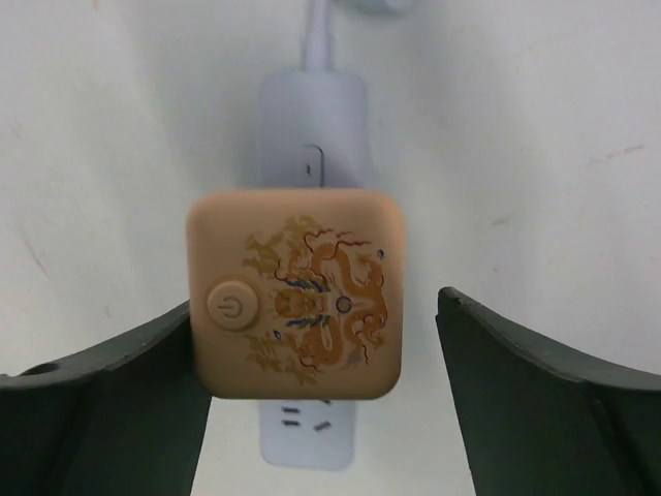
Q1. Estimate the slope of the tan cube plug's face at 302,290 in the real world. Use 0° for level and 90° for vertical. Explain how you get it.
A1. Normal (right, down, forward): x=-0.07, y=0.05, z=-1.00
Up: x=-0.09, y=0.15, z=-0.98
Result: 6°.

